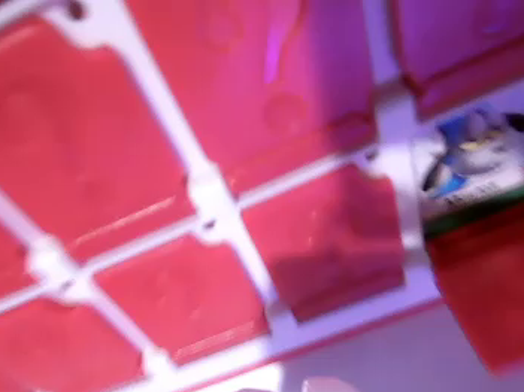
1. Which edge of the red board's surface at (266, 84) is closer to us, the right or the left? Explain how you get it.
Normal (right, down, forward): [0.19, 0.63, -0.76]
Result: The left edge.
